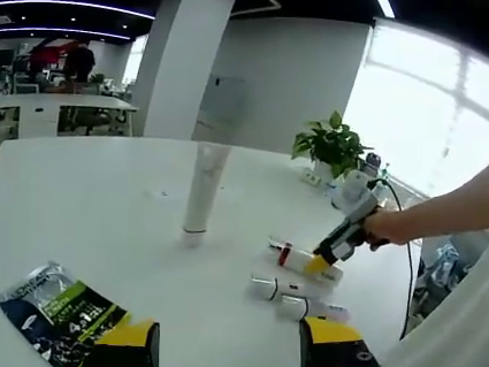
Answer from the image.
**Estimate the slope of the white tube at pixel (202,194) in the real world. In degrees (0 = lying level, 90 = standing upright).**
89°

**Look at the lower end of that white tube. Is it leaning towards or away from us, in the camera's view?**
Away from us

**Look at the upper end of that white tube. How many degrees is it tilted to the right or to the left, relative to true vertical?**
To the left by 1°

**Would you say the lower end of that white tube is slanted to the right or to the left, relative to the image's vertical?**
To the left

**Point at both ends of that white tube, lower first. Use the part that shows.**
(190,245) and (215,143)

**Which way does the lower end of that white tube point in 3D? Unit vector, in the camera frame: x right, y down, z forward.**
x=-0.28, y=0.92, z=0.28

